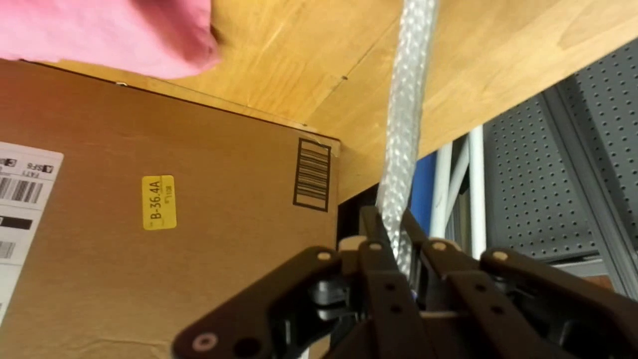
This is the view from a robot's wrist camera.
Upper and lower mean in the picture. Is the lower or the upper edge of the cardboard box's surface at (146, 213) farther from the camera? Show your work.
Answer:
Normal (right, down, forward): [0.38, -0.36, -0.85]
Result: The upper edge.
